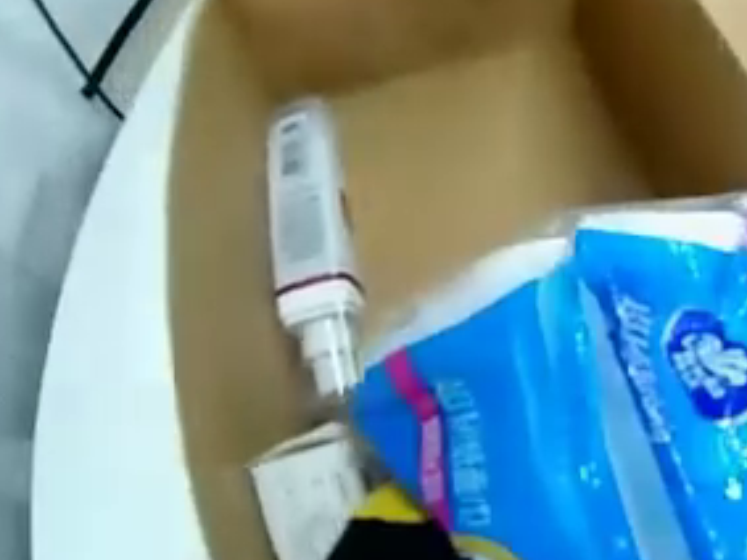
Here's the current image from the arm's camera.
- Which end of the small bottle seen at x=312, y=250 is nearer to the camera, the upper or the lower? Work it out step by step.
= Ends: lower x=340, y=397; upper x=299, y=101
Axis, upper to lower (right, down, forward): x=0.19, y=0.91, z=-0.36
Result: lower
